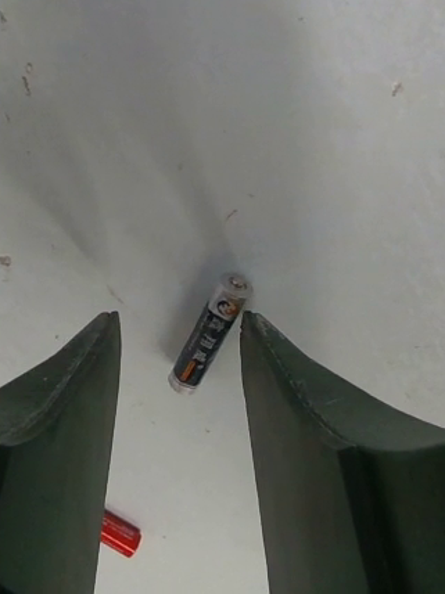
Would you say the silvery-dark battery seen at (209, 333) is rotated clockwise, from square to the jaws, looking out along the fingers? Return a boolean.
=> true
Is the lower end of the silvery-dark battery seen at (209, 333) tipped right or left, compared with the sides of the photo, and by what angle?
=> 28° left
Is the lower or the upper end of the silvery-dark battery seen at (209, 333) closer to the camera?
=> upper
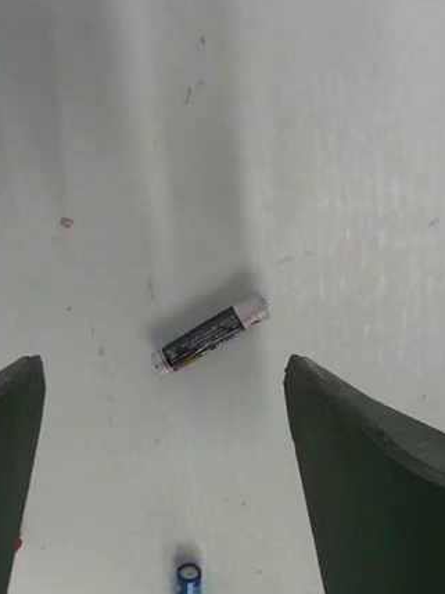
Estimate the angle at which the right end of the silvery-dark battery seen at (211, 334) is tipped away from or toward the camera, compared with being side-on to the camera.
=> 6° toward
